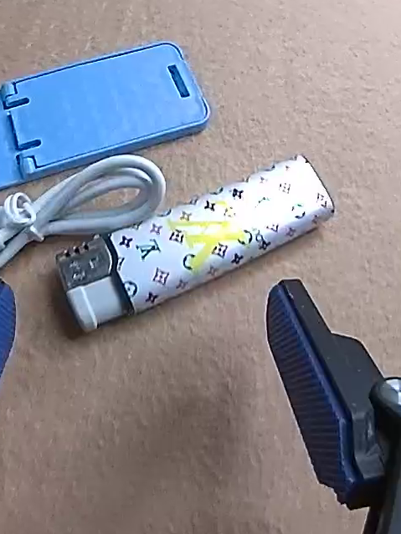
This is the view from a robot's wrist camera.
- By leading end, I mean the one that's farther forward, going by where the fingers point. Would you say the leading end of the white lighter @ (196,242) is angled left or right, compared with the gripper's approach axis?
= right
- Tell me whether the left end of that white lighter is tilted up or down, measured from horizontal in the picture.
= down
